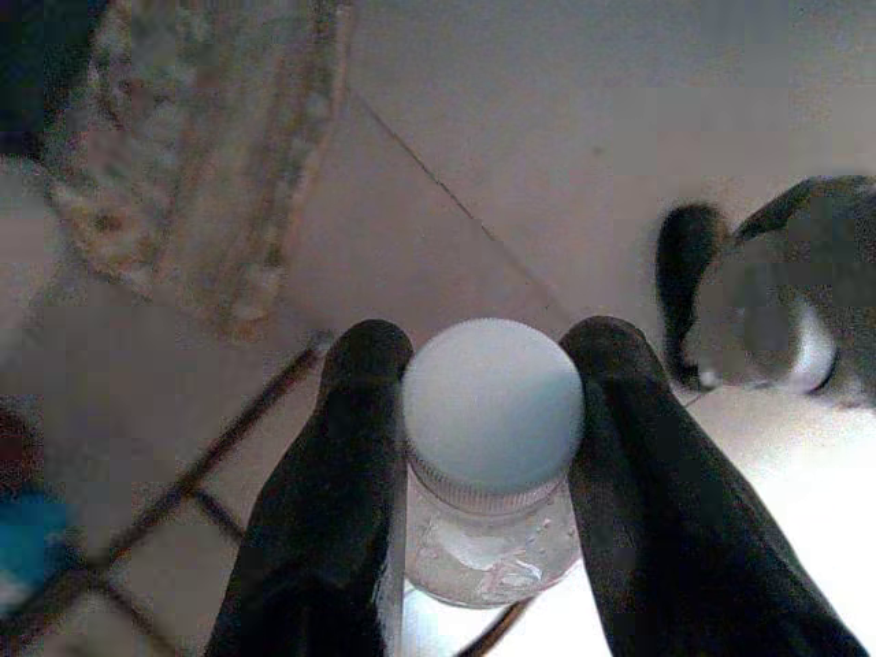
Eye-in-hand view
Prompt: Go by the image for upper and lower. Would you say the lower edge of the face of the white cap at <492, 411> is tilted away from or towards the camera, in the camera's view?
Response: Towards the camera.

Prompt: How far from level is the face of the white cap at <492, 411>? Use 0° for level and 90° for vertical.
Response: 46 degrees.

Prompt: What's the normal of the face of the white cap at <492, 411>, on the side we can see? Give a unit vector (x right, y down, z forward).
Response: [-0.03, -0.47, -0.88]

